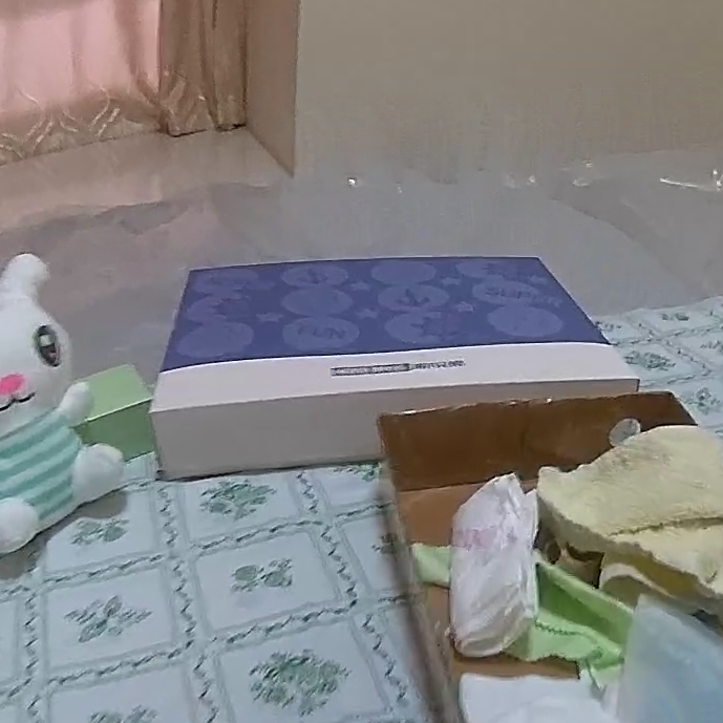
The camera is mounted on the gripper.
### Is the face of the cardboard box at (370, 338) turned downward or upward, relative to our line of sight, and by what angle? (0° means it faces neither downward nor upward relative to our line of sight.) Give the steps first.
Normal (right, down, forward): [-0.01, -0.89, -0.46]
Result: 65 degrees up

